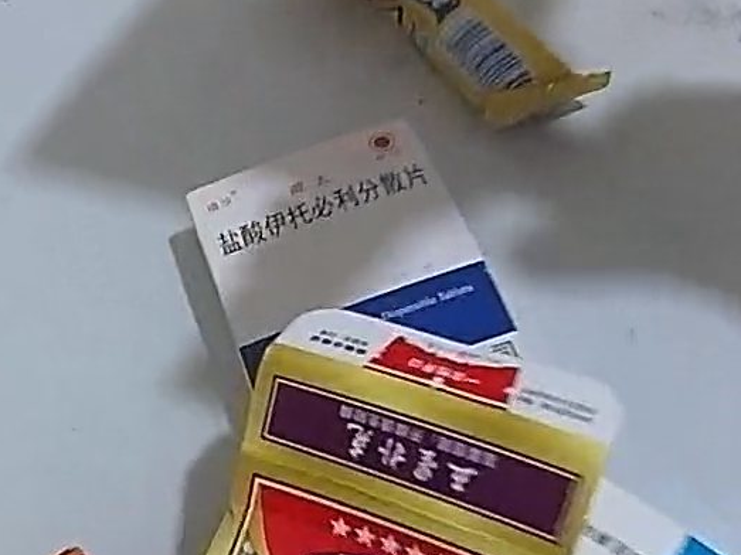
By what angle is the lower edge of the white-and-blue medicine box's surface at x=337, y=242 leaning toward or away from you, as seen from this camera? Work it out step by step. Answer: Normal (right, down, forward): x=-0.13, y=-0.51, z=-0.85
Result: toward me by 33°
